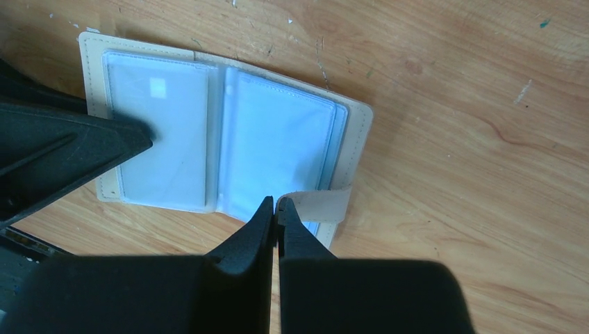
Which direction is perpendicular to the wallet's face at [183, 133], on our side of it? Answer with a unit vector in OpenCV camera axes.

[-0.08, 0.48, -0.88]

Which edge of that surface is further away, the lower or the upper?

The lower edge

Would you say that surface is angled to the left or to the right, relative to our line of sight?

To the left

